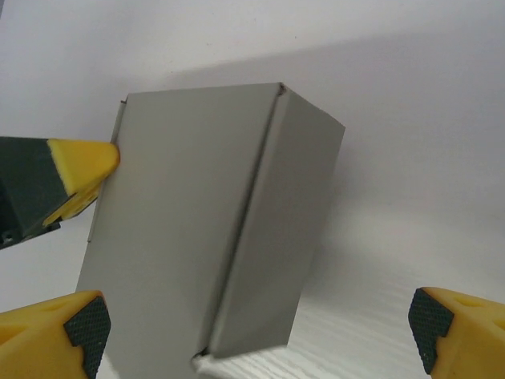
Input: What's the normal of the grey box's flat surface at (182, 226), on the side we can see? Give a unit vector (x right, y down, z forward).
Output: [-0.68, -0.17, -0.71]
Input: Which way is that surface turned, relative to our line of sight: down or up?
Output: Up
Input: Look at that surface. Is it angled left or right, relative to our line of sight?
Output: Left
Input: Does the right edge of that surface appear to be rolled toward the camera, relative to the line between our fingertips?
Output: Yes
